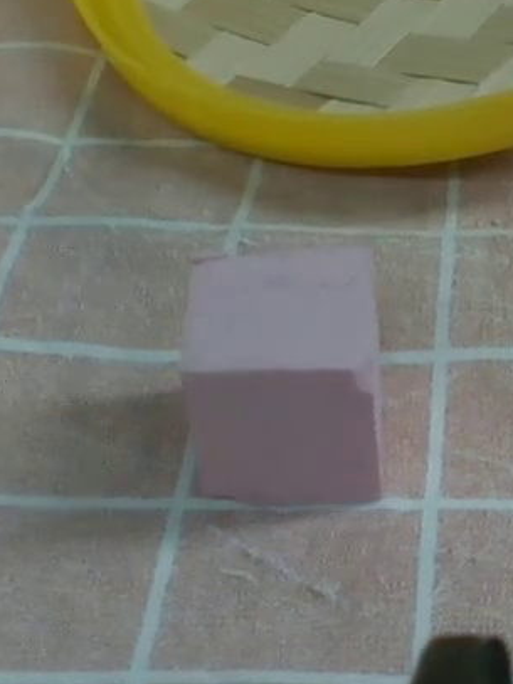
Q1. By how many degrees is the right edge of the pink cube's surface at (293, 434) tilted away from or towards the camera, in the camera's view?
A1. 6 degrees towards the camera

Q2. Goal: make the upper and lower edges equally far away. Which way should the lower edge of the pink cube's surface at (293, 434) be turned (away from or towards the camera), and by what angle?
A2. turn it 45 degrees towards the camera

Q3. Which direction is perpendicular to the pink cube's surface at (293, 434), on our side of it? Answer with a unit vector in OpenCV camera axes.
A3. x=-0.10, y=0.67, z=-0.74

